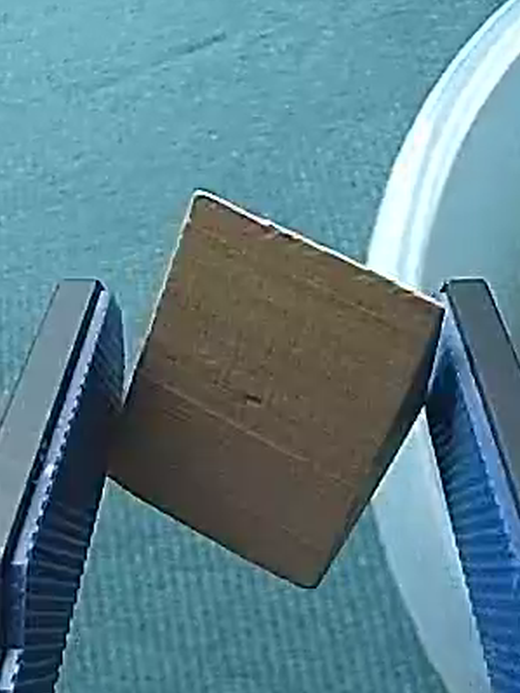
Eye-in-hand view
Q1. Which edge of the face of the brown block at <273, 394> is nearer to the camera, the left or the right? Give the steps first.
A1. Normal (right, down, forward): [-0.31, 0.29, -0.91]
Result: The right edge.

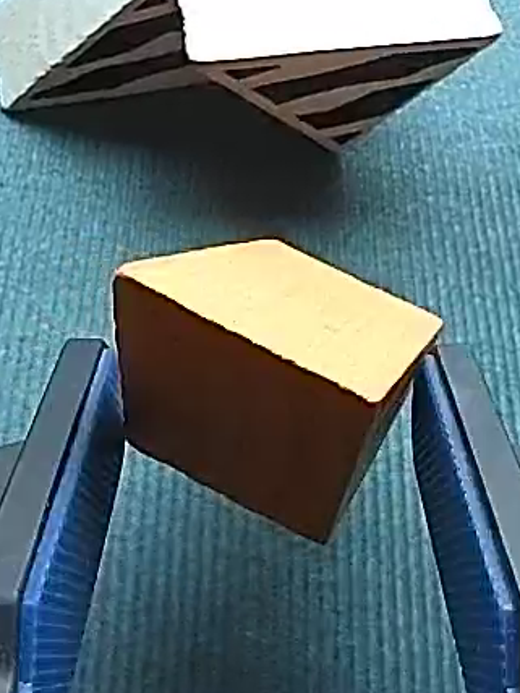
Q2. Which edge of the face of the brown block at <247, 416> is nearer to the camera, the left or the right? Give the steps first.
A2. Normal (right, down, forward): [-0.45, 0.67, -0.59]
Result: The right edge.

